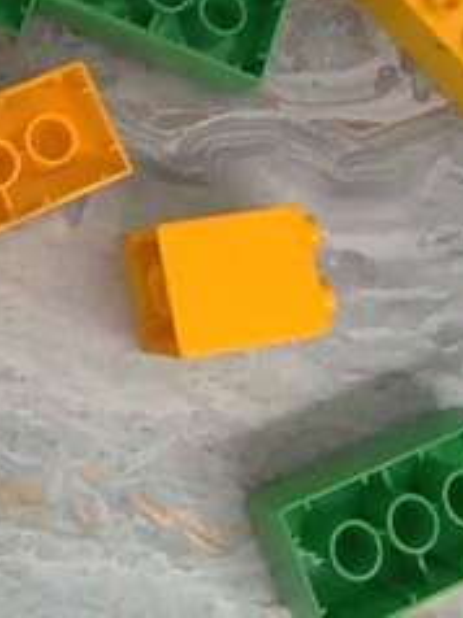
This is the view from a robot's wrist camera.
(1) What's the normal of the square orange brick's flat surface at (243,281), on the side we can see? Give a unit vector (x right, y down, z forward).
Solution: [0.34, -0.01, -0.94]
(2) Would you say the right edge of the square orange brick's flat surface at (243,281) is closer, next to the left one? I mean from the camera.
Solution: no
